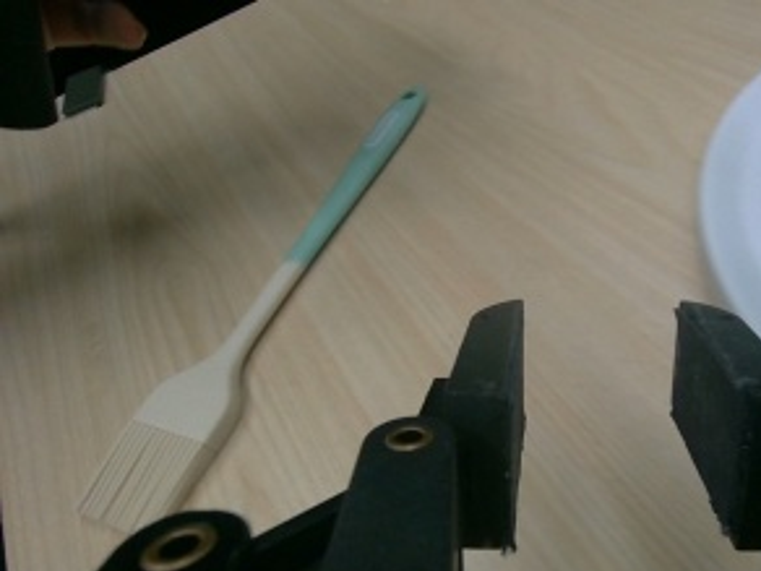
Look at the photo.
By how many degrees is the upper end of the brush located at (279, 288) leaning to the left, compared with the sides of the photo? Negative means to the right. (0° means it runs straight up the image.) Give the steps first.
Ends: upper (421, 90); lower (112, 524)
Result: -35
